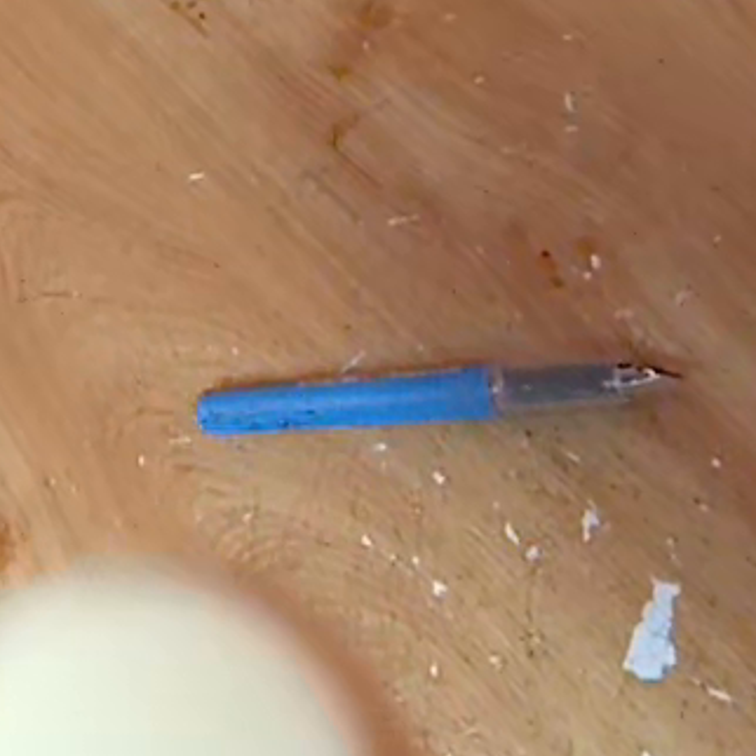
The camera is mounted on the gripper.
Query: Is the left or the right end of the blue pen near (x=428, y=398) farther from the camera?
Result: left
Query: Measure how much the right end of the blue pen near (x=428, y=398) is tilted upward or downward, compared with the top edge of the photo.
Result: up by 4°
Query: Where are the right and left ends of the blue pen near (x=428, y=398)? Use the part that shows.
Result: (x=673, y=379) and (x=196, y=415)
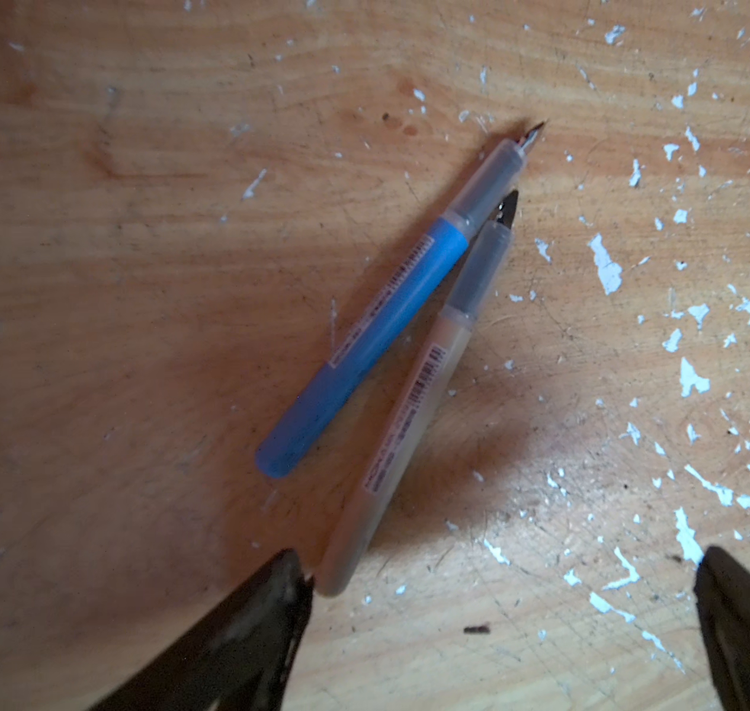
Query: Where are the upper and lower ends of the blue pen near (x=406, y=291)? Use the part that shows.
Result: (x=540, y=119) and (x=264, y=473)
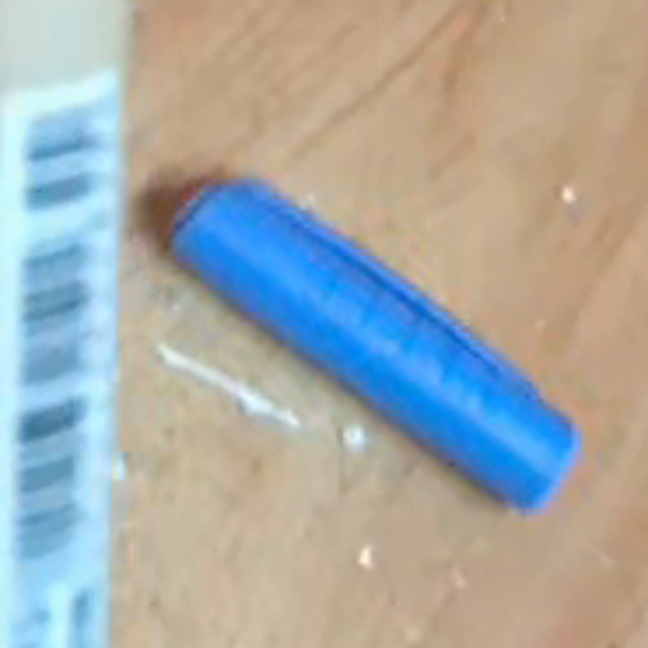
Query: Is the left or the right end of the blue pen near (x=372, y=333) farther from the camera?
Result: right
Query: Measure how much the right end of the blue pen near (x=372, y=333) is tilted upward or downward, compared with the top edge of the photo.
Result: down by 37°
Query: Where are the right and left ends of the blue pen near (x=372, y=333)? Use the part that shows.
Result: (x=565, y=478) and (x=188, y=195)
